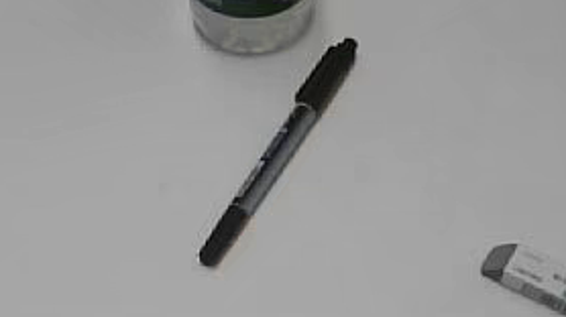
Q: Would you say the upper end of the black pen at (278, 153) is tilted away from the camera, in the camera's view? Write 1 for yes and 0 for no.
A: 1
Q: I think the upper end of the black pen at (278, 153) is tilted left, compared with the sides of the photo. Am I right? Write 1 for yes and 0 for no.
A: 0
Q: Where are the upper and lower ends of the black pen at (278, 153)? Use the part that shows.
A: (352, 39) and (204, 265)
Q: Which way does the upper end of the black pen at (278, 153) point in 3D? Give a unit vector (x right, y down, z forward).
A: [0.45, -0.70, 0.56]
